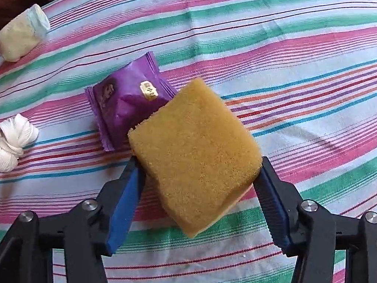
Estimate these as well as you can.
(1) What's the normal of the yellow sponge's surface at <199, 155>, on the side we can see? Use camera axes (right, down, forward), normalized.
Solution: (-0.08, -0.33, -0.94)
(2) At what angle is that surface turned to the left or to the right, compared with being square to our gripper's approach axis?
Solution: 4 deg left
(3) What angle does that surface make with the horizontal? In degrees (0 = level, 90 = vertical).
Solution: 4 deg
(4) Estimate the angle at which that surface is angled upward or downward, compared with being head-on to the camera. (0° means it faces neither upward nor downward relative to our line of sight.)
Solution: 16 deg up
